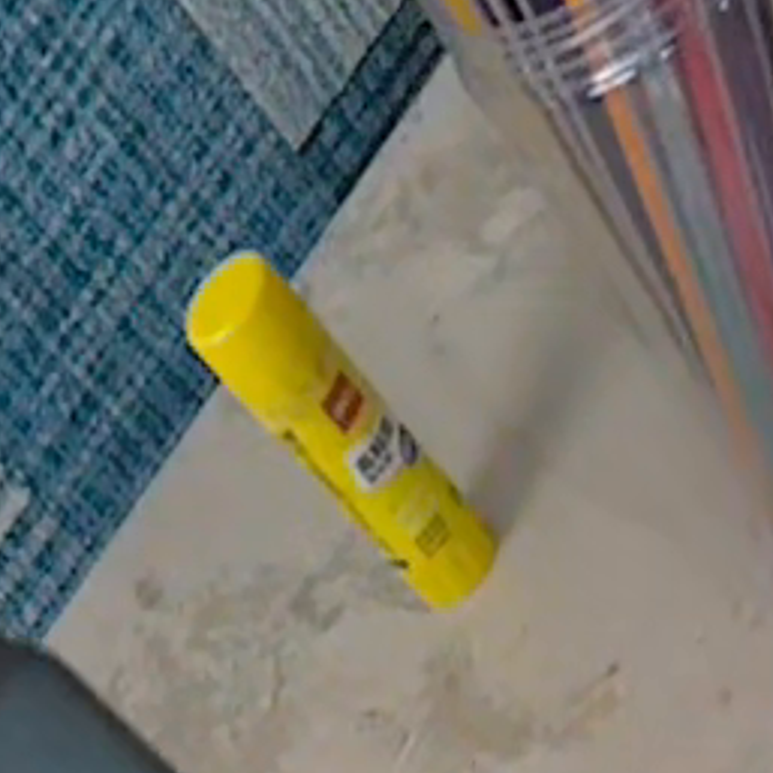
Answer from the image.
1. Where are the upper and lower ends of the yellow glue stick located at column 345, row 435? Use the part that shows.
column 207, row 280 and column 477, row 582
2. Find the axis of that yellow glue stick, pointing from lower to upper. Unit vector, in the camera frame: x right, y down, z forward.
(-0.60, -0.60, -0.53)
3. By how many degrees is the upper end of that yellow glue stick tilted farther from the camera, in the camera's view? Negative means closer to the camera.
-32
